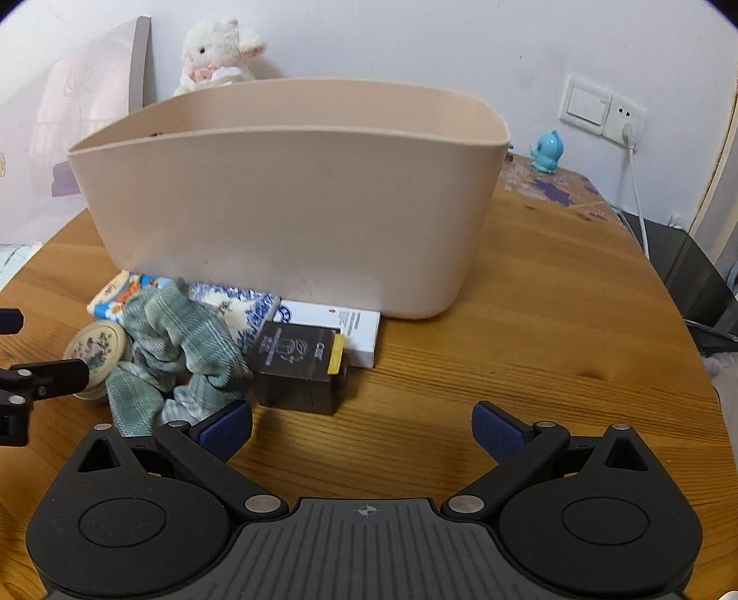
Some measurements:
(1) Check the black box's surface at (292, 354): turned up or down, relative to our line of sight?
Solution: Up.
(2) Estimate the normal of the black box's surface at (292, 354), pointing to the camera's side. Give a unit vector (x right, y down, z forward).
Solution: [0.04, -0.73, -0.68]
